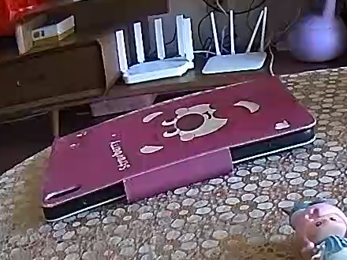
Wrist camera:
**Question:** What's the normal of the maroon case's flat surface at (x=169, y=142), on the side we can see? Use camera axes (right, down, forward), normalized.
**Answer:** [-0.21, -0.91, -0.36]

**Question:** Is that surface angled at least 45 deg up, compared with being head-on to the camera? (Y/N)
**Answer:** Y

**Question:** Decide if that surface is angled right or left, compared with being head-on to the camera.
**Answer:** left

